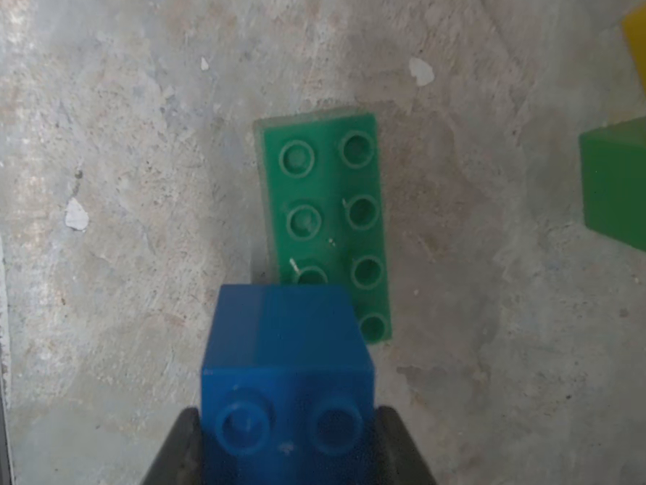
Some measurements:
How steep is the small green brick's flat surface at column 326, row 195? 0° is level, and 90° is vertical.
0 deg
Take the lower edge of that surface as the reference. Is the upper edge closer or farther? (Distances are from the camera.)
Closer
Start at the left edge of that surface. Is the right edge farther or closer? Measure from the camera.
Farther
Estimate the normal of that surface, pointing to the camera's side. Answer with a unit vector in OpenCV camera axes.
x=0.23, y=0.35, z=-0.91
